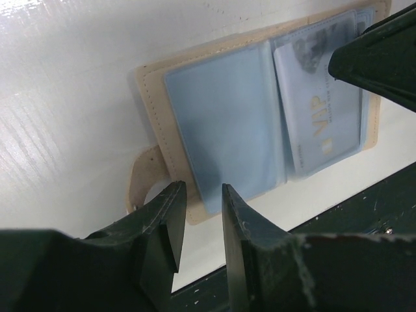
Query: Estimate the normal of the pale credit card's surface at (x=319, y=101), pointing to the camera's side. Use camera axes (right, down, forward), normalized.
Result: (0.33, 0.39, -0.86)
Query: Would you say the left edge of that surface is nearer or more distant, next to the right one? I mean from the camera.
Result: Nearer.
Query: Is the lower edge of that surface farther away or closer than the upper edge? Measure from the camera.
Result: Farther away.
